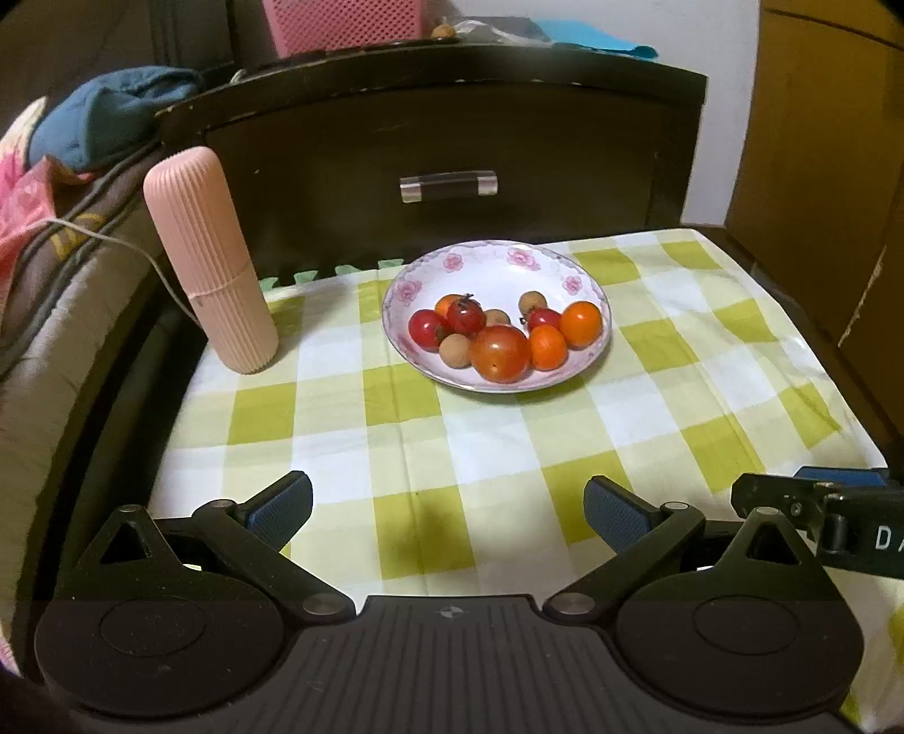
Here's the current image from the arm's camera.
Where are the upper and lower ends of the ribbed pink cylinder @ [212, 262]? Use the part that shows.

[178, 153] and [257, 370]

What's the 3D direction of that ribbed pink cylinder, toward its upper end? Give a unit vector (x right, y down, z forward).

[-0.01, -0.70, -0.71]

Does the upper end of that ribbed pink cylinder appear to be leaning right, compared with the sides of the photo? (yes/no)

No

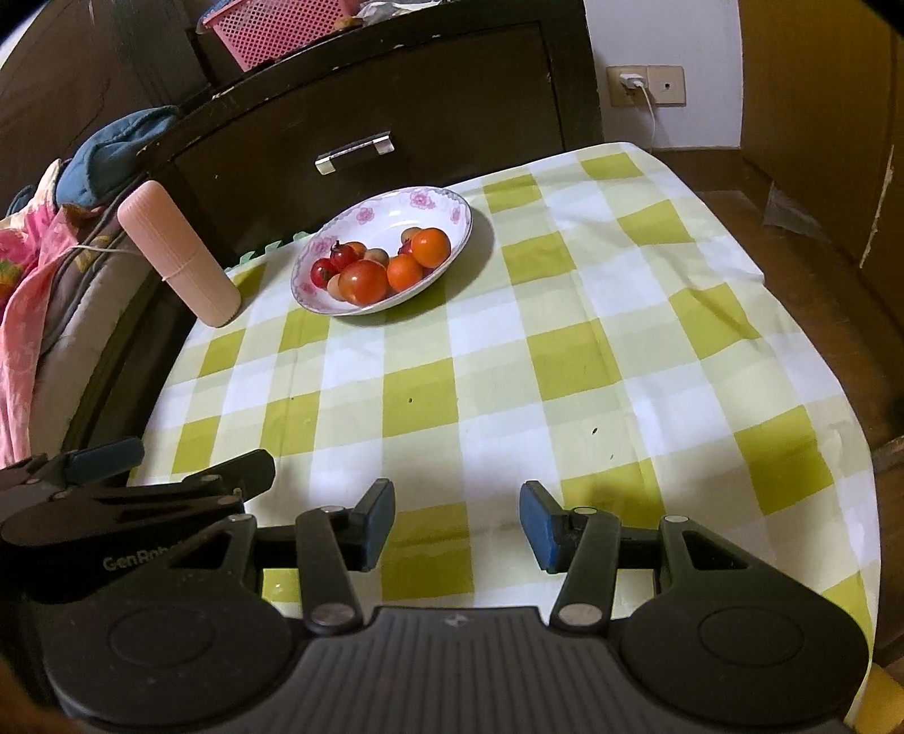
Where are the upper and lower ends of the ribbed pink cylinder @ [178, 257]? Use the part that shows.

[132, 192] and [229, 320]

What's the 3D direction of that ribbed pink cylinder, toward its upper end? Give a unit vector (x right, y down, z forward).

[-0.24, -0.60, -0.77]

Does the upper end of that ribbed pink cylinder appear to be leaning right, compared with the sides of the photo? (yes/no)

No

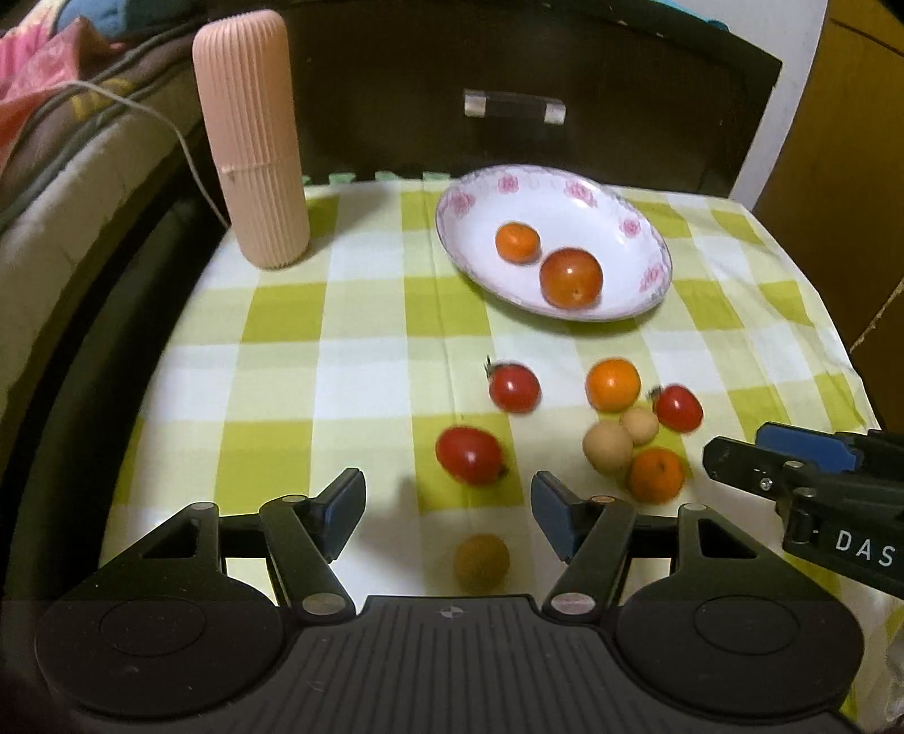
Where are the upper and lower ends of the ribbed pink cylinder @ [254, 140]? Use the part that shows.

[238, 15] and [281, 268]

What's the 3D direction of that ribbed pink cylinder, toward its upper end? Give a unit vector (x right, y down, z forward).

[0.09, -0.59, -0.80]

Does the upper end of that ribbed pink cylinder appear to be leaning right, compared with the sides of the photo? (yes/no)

No

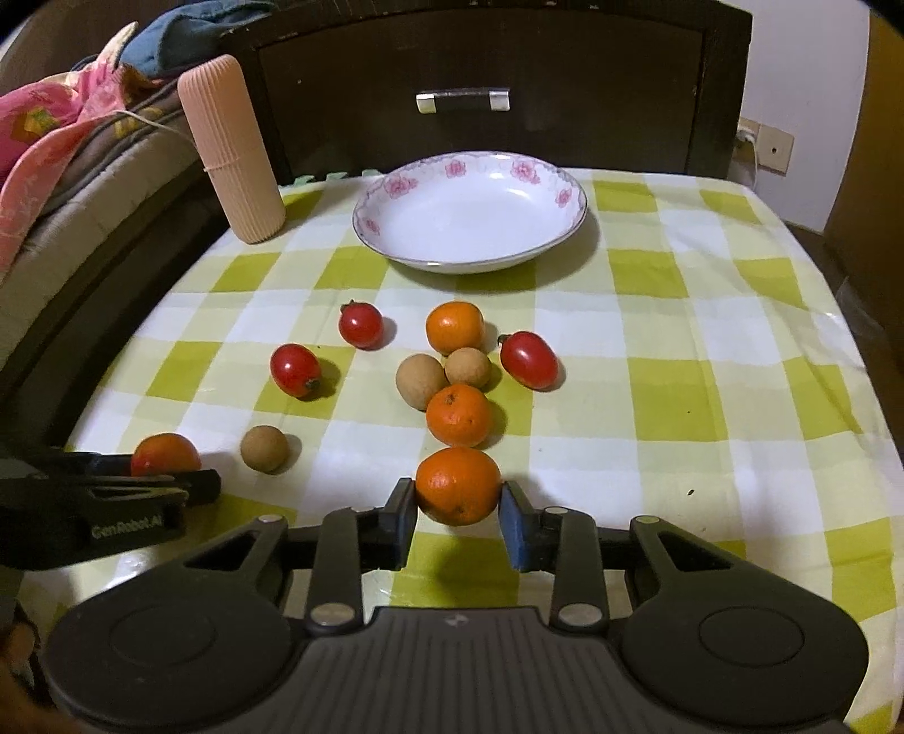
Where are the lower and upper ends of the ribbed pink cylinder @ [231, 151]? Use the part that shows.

[264, 239] and [203, 63]

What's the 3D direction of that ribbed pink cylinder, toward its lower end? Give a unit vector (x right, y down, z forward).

[0.07, 0.63, 0.77]

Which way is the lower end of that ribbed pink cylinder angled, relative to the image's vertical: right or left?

Right

